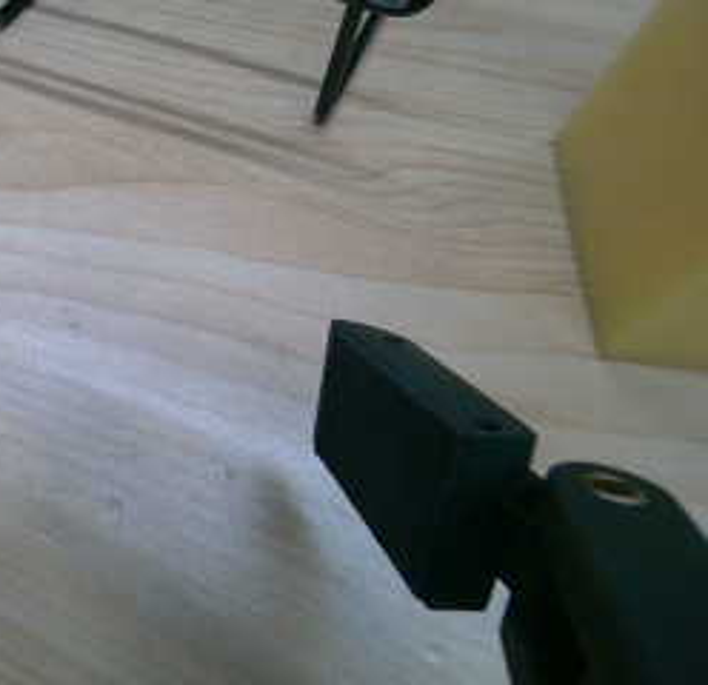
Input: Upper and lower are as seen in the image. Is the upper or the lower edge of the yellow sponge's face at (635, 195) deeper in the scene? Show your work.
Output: Normal (right, down, forward): [-0.96, -0.16, -0.22]
Result: the upper edge
